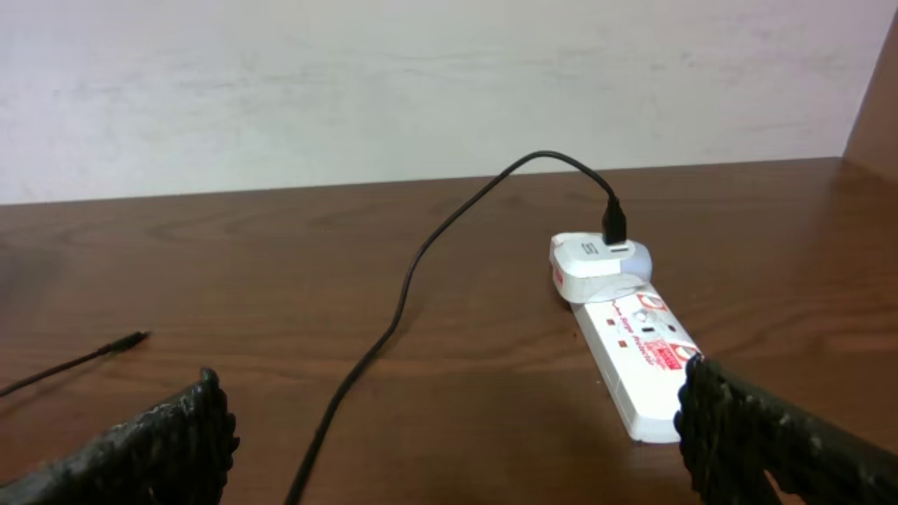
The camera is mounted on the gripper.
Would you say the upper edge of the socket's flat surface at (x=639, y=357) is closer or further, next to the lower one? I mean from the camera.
further

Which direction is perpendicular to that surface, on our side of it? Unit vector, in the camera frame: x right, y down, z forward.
[-0.14, -0.83, -0.54]

